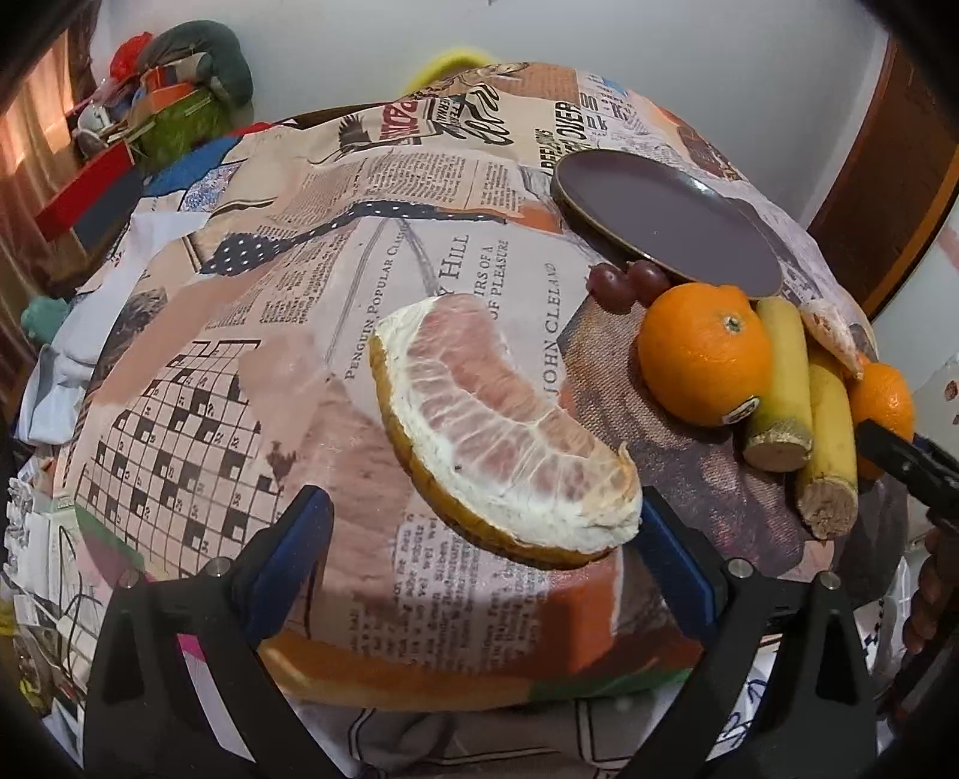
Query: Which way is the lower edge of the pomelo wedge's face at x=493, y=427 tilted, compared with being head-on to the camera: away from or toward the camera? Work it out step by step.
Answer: Normal (right, down, forward): [0.03, -0.59, -0.80]
Result: toward the camera
